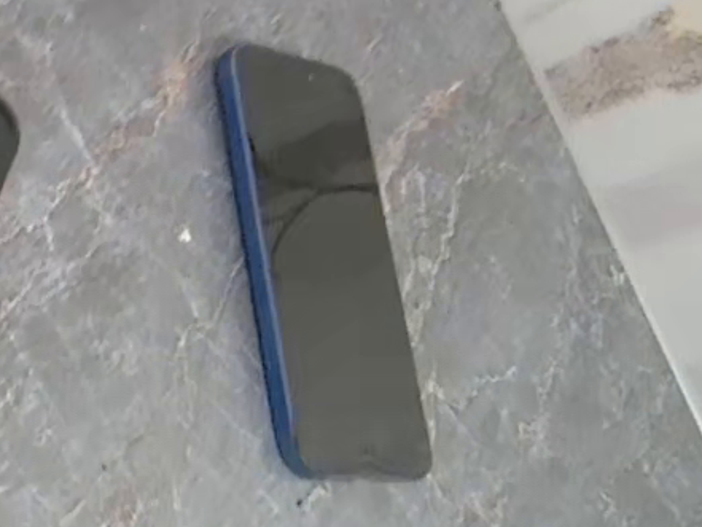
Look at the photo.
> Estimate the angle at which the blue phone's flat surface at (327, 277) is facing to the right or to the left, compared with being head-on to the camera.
Right by 54 degrees
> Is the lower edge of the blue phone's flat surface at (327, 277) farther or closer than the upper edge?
Closer
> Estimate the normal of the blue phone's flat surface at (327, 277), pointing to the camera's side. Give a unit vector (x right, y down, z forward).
(0.80, -0.24, -0.55)
